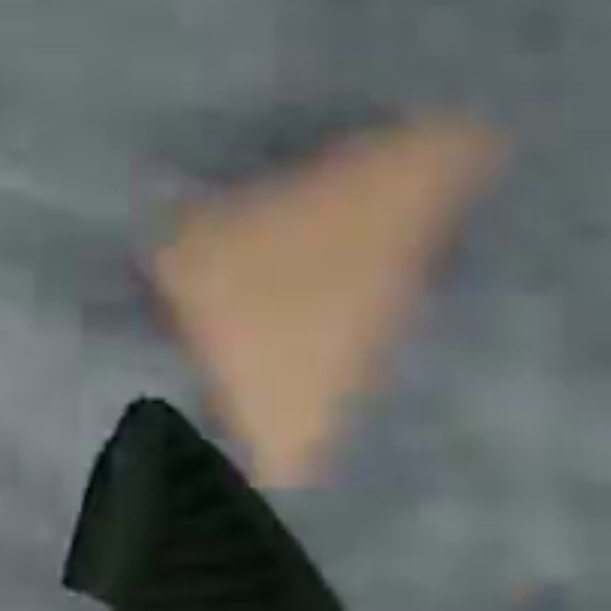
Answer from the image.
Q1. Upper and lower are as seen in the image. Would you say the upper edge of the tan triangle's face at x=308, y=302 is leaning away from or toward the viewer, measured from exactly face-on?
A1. toward

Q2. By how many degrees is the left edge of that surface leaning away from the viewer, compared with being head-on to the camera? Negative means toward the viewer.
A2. -23

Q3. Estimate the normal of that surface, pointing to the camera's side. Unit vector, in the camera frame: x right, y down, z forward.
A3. x=0.36, y=0.36, z=-0.86

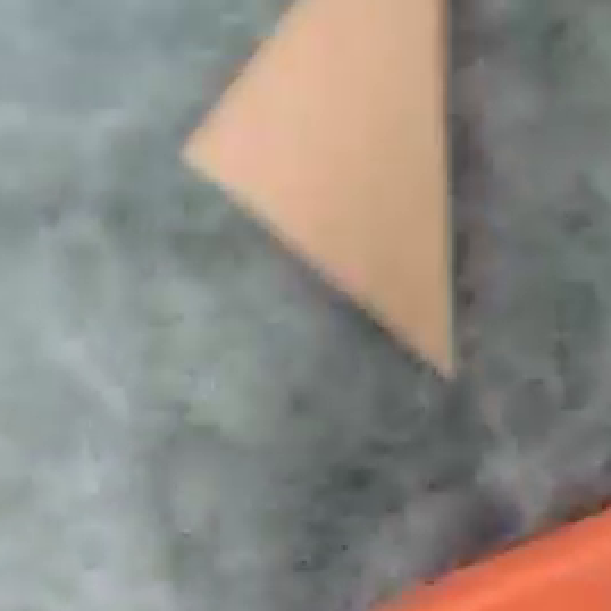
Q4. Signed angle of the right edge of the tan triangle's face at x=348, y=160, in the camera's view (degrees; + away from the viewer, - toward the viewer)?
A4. -5

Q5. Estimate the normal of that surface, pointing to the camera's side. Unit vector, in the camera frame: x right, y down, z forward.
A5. x=-0.12, y=0.20, z=-0.97

